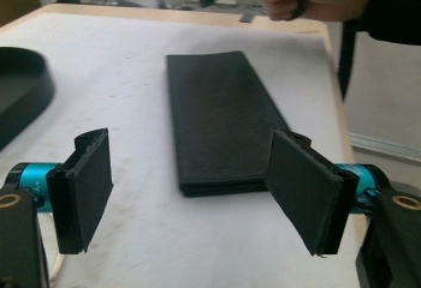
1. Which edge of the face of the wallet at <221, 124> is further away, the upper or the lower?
upper
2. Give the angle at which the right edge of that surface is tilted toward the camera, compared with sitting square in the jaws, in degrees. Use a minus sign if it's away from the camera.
3
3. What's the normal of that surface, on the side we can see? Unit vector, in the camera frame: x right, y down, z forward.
(0.07, -0.71, -0.70)
